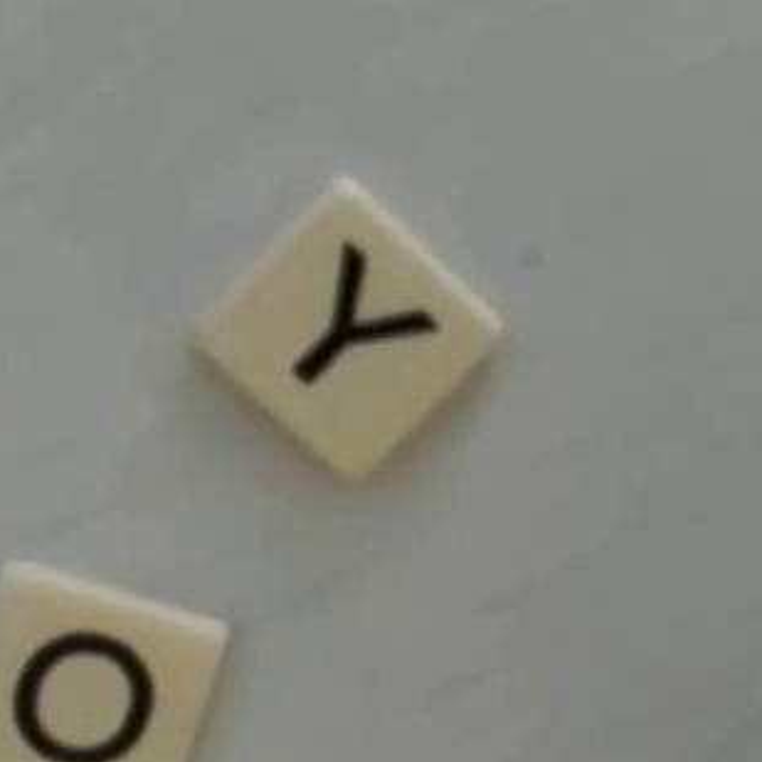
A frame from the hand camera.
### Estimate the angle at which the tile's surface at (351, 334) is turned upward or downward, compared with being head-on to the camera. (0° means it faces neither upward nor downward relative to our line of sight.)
down by 5°

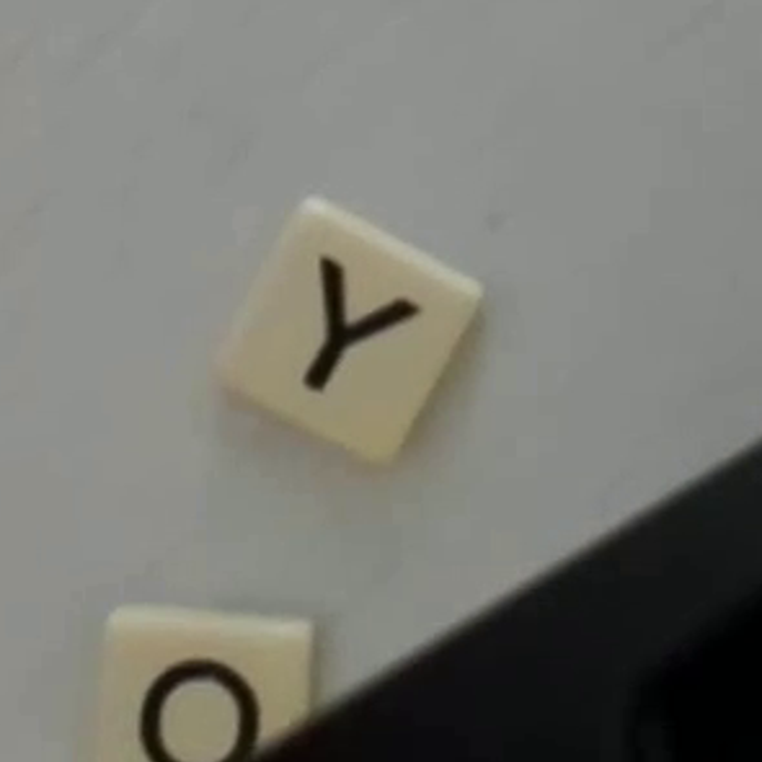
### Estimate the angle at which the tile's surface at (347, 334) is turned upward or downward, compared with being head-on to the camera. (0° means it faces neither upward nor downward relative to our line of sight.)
down by 13°

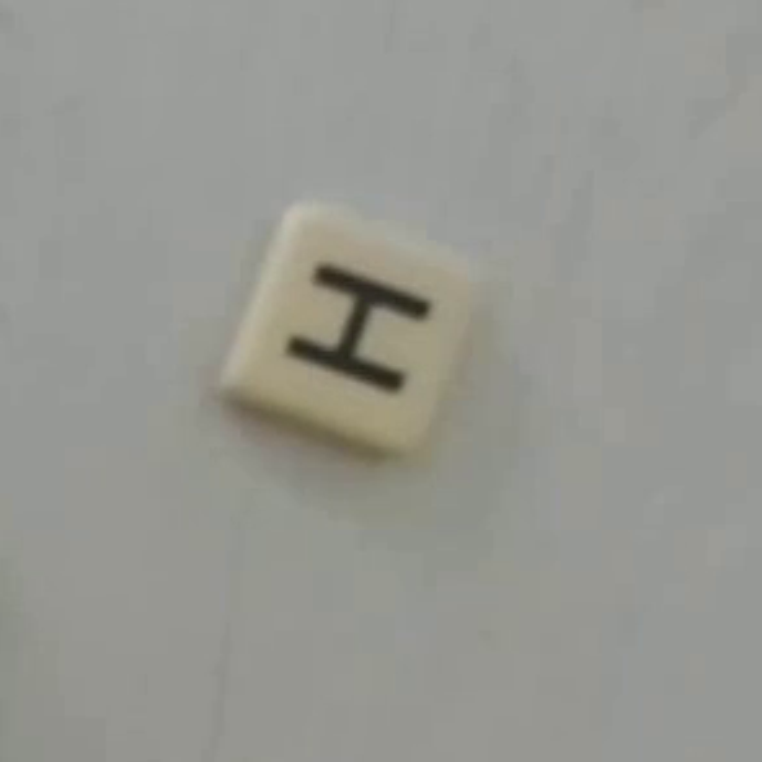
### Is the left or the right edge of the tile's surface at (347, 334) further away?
right

